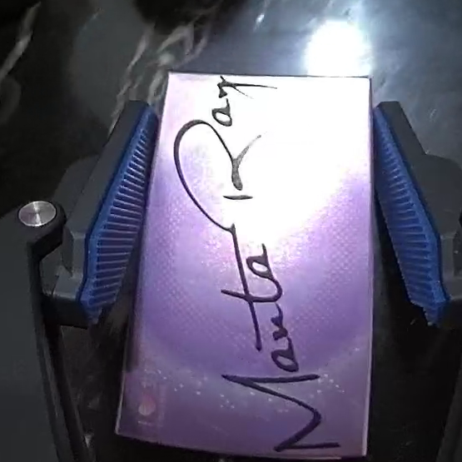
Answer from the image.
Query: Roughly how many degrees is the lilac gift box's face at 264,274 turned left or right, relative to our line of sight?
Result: 4 degrees left.
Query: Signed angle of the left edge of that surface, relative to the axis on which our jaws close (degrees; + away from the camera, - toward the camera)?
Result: 5
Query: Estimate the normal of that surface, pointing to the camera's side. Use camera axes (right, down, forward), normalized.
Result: (-0.14, -0.18, -0.98)
